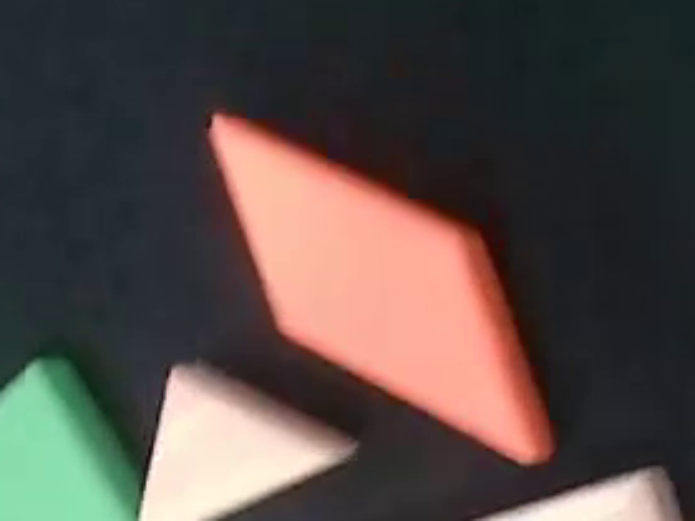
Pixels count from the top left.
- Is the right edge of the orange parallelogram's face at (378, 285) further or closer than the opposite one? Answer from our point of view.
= Closer
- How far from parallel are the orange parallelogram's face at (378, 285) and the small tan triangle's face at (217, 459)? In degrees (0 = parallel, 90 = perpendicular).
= 1°
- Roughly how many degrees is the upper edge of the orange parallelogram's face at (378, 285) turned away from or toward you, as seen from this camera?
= 2° toward me
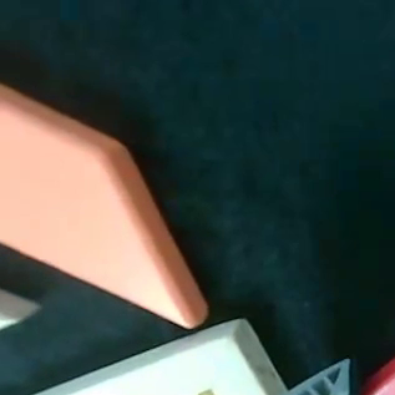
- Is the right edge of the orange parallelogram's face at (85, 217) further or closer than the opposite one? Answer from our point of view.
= Closer
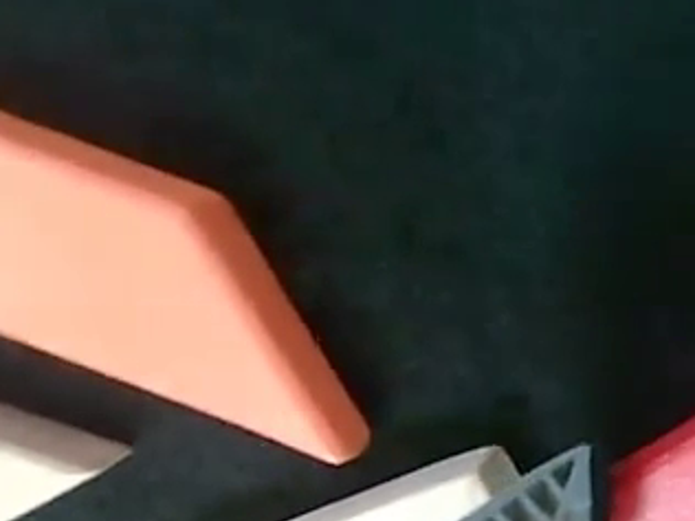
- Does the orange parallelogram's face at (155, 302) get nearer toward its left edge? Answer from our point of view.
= No
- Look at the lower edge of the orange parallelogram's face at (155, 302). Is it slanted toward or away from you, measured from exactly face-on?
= Away from me
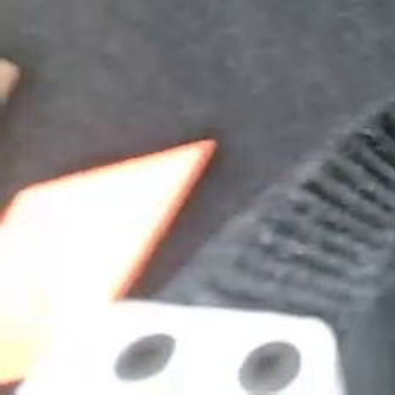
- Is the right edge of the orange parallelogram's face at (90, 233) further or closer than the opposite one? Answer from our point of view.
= Closer
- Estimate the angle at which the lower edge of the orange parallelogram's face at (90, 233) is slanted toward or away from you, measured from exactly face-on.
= 18° away from me
